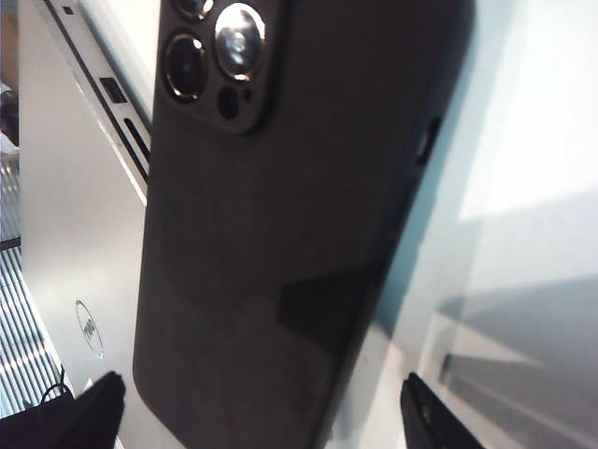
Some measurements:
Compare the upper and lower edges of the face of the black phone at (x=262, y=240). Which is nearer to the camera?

upper

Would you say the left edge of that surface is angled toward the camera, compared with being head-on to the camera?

no

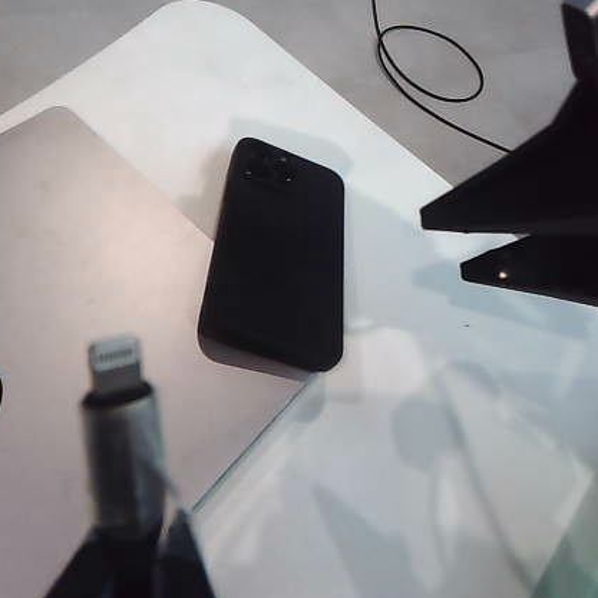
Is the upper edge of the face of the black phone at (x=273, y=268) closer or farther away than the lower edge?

farther away

